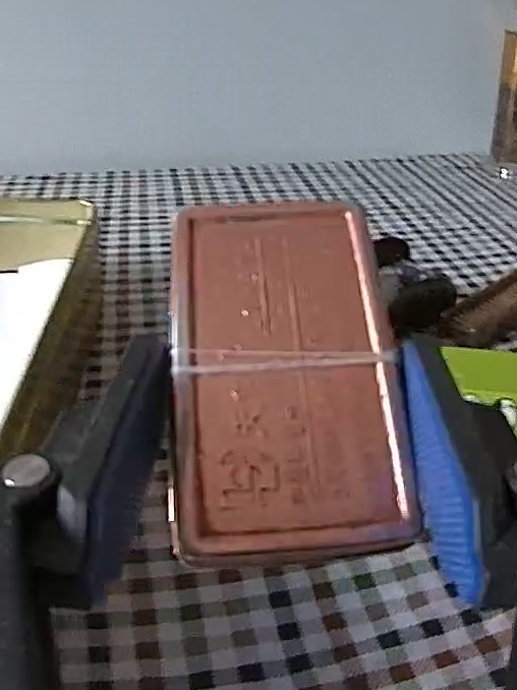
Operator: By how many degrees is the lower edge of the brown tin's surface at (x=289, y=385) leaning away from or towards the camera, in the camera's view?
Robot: 25 degrees towards the camera
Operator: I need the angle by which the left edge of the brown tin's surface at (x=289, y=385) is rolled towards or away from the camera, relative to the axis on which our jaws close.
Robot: 0 degrees
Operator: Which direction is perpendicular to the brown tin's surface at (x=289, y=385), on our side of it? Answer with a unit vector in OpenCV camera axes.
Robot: x=-0.02, y=-0.47, z=-0.88
